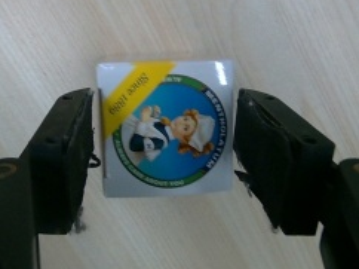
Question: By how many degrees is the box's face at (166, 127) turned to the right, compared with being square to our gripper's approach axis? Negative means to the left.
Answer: 0

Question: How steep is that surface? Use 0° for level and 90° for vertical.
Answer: 4°

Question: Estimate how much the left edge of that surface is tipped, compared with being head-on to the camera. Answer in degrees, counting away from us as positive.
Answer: -6

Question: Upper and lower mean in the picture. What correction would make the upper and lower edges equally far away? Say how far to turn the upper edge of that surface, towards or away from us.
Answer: Turn it away from us by 11°

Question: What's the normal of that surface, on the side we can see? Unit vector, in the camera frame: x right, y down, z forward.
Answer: (0.14, 0.22, -0.97)

